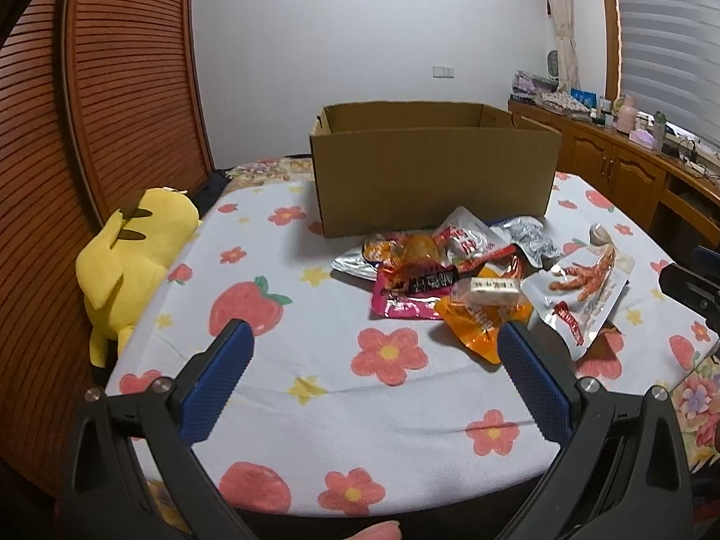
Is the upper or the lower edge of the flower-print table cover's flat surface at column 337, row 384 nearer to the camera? The lower edge
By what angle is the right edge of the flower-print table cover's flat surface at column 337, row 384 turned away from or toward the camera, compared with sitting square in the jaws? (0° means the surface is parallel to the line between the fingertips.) Toward the camera by 2°
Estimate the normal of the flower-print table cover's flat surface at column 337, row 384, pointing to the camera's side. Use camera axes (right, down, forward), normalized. [-0.06, -0.78, -0.63]
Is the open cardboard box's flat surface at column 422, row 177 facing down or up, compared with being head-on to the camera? Down
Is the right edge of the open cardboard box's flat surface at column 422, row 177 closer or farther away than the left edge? Farther away
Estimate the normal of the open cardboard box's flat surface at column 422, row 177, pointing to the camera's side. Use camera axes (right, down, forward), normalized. [0.09, 0.67, -0.74]
